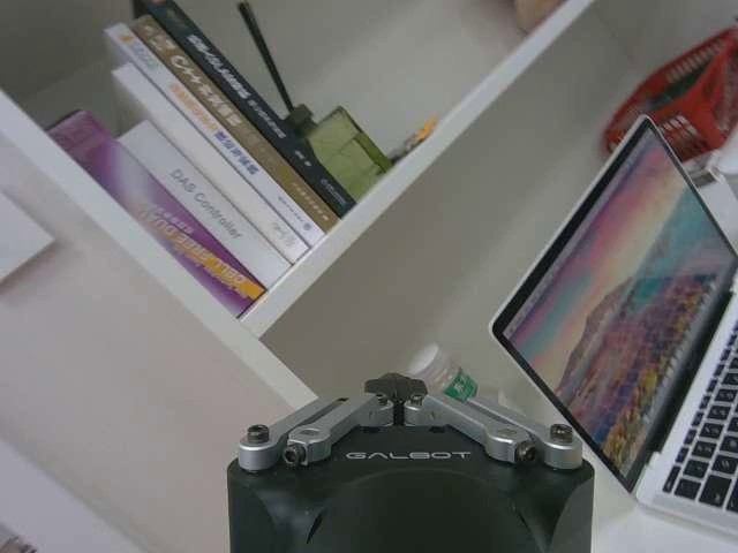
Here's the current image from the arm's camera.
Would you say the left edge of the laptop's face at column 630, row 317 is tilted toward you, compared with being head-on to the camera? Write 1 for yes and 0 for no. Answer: 1
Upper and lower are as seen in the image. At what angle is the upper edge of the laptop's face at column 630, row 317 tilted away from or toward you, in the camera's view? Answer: 6 degrees away from me
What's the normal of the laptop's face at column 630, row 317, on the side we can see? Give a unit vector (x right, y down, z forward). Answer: (0.41, -0.12, -0.90)
